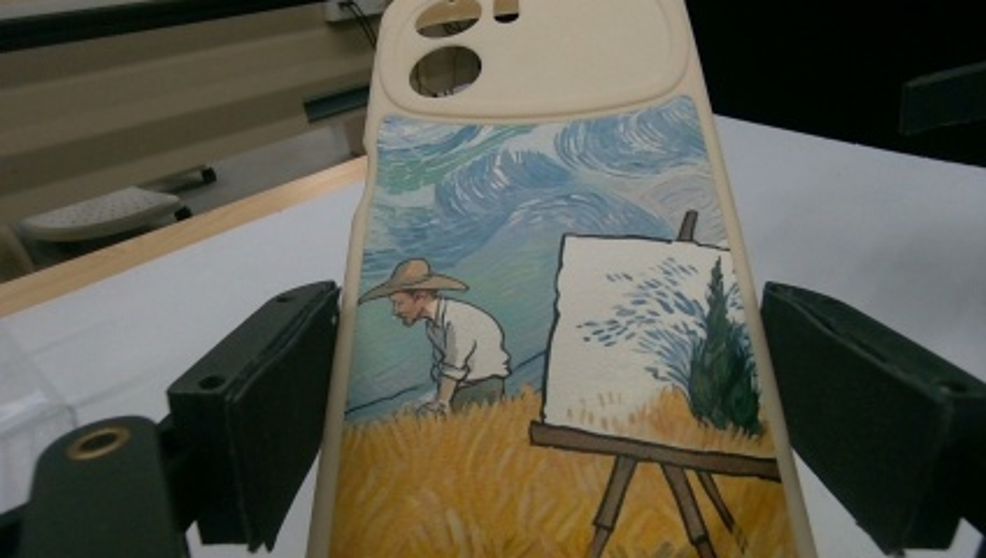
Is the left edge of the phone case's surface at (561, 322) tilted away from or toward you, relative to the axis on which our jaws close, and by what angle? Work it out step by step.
Normal (right, down, forward): (-0.06, -0.40, -0.91)
Line between the fingertips: (1.00, 0.00, 0.00)
Result: 3° away from me
